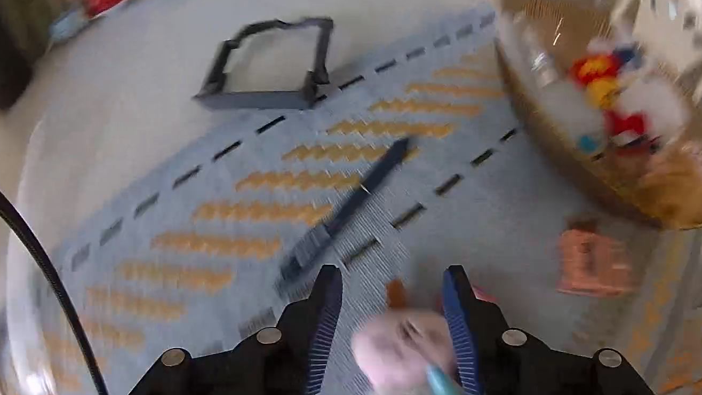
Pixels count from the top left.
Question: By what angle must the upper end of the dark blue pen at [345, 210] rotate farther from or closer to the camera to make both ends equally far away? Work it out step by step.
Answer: Ends: upper [411, 139]; lower [281, 282]
Axis, lower to upper (right, down, forward): (0.63, -0.68, 0.37)
Result: turn it closer to the camera by 21 degrees

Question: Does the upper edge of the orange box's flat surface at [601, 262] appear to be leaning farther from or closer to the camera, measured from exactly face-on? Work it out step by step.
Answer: Normal (right, down, forward): (-0.02, -0.45, -0.89)
Result: farther from the camera

